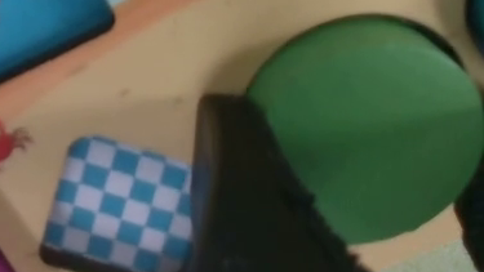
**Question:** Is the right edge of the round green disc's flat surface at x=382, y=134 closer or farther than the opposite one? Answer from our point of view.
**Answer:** farther

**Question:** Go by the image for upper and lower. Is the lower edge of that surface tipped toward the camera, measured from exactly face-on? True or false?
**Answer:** false

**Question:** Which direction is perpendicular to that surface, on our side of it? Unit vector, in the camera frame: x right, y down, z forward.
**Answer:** x=0.18, y=0.50, z=-0.85

